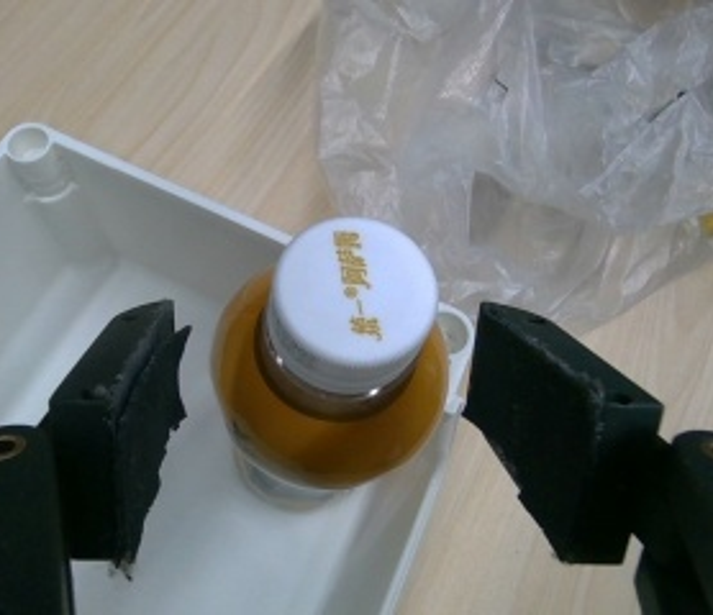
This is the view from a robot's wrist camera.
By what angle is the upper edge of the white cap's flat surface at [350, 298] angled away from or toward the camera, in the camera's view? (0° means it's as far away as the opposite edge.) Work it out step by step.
Normal (right, down, forward): (0.15, -0.38, -0.91)
Result: Away by 23°

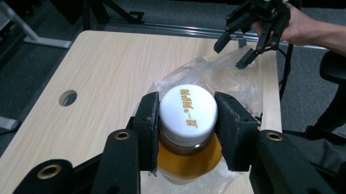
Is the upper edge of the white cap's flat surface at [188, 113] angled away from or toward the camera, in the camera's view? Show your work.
Normal (right, down, forward): (0.03, -0.57, -0.82)
Result: Away

